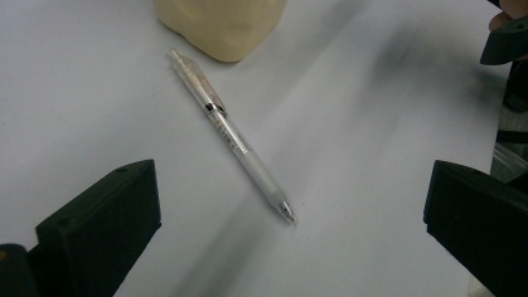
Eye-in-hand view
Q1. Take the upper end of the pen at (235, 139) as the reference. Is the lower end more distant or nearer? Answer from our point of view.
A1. Nearer.

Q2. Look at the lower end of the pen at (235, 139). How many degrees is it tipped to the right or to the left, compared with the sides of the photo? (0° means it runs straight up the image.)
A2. 35° right.

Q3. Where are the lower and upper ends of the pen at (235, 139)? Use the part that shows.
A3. (294, 224) and (172, 49)

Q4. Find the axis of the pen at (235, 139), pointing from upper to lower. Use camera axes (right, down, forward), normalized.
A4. x=0.57, y=0.80, z=-0.20

